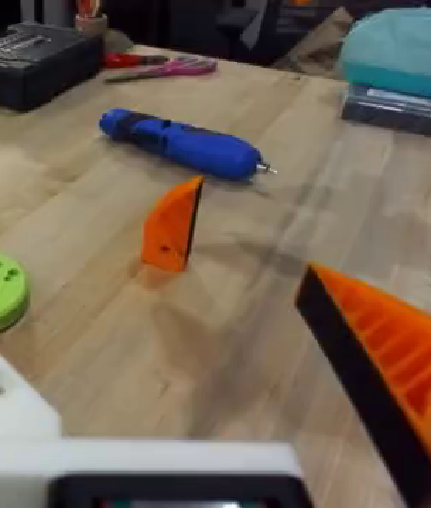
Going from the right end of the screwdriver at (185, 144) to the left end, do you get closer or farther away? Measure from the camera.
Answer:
Farther away.
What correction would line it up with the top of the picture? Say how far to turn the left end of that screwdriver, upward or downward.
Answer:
Turn it 18° downward.
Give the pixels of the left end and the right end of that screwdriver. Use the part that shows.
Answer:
(101, 117) and (274, 172)
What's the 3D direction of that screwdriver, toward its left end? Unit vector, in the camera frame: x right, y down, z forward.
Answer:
x=-0.86, y=-0.40, z=0.32
